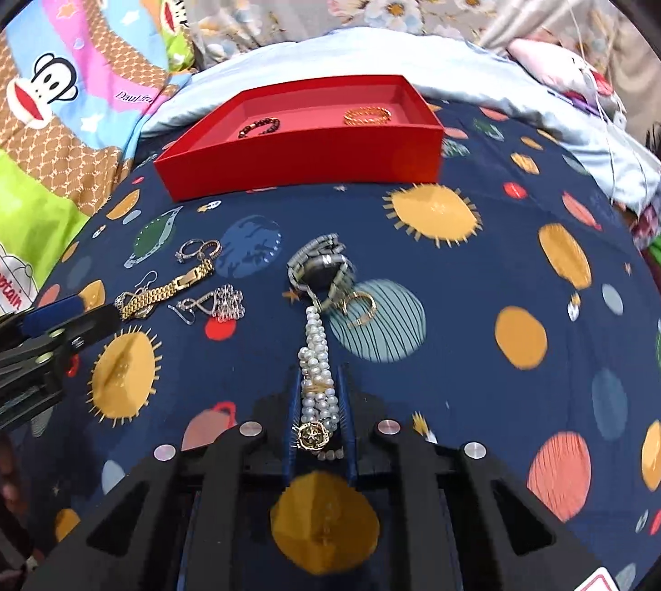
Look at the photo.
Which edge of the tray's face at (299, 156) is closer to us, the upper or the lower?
Upper

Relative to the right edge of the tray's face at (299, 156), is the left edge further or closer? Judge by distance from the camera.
Further

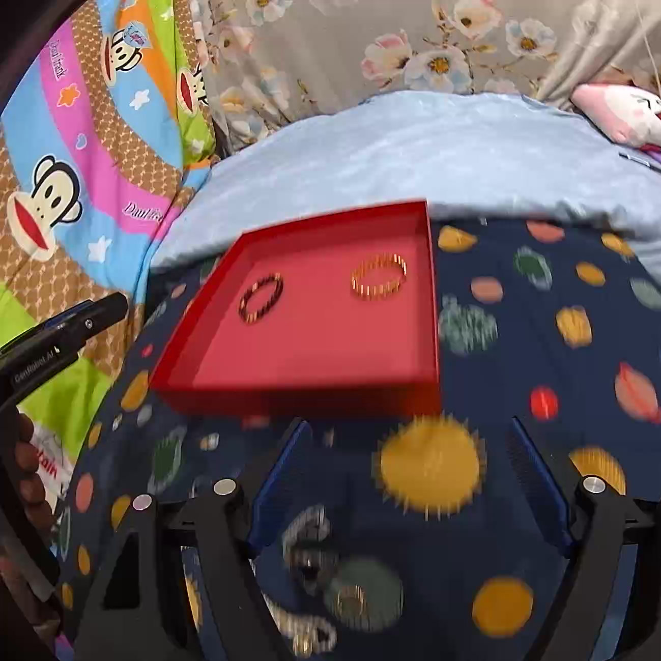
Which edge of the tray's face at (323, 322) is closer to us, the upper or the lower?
Lower

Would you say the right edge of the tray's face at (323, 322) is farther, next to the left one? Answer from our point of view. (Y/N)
N

